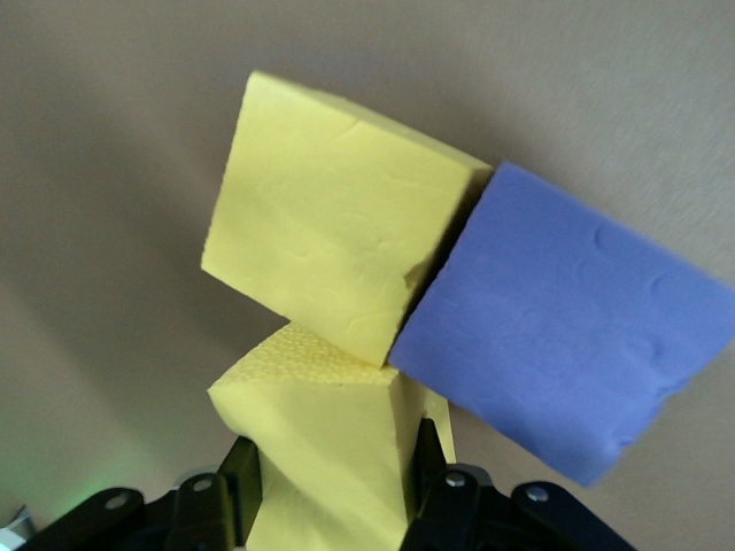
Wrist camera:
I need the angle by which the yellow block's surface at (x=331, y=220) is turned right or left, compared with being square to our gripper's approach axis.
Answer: 18 degrees left.
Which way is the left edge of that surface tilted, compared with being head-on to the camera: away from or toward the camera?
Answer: Away from the camera.
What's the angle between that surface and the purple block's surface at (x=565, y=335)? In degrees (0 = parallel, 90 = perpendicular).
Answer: 3 degrees.
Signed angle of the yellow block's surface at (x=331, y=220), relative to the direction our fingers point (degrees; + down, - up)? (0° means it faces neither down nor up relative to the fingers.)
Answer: 6
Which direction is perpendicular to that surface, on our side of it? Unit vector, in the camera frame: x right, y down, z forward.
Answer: [-0.30, 0.21, -0.93]
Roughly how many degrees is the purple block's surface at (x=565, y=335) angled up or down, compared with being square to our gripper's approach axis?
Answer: 7 degrees down.
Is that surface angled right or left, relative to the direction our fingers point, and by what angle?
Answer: 21 degrees left.
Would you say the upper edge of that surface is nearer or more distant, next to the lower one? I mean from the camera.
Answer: Nearer.
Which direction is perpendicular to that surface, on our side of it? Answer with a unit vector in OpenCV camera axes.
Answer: [-0.35, 0.21, -0.91]
